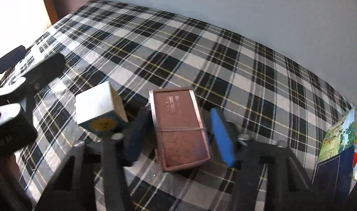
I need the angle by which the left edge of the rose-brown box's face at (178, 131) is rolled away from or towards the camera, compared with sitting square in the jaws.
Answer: 9° towards the camera
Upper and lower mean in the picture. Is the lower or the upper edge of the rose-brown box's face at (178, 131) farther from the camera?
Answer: the upper edge
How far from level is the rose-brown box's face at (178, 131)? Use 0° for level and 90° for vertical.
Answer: 5°
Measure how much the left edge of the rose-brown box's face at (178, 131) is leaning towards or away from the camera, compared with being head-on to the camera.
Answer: 9° towards the camera
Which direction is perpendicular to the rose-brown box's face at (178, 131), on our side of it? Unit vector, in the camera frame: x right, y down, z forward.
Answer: x=0.15, y=-0.46, z=-0.88
